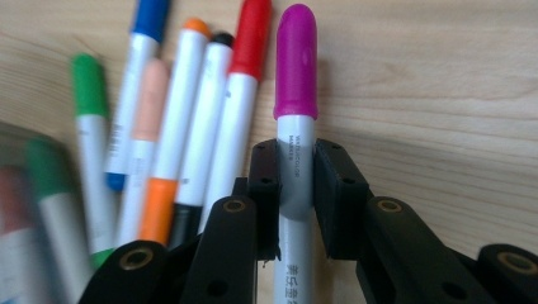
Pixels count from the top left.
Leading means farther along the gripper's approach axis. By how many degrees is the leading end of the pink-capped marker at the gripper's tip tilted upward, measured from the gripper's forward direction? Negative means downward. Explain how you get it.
Ends: upper column 296, row 4; lower column 295, row 303
Axis, lower to upper (right, down, forward): x=0.02, y=-0.99, z=0.13
Fingers: x=-0.01, y=-0.31, z=0.95
Result: 64
